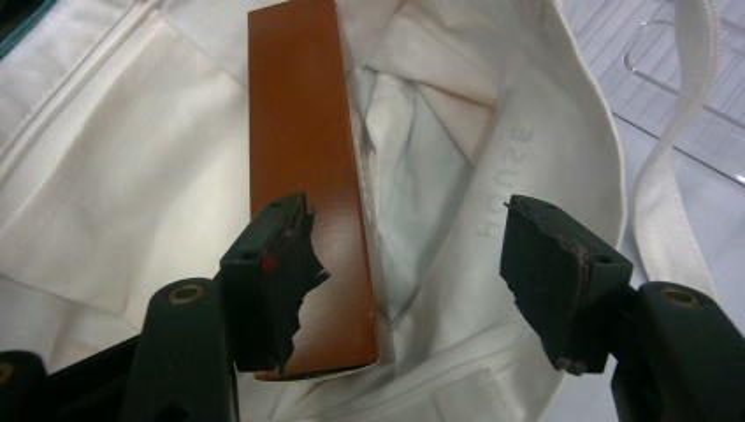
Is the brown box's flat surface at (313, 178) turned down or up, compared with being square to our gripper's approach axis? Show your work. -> Normal (right, down, forward): [-0.16, -0.34, -0.93]
Fingers: [0.00, -0.30, 0.95]
Result: up
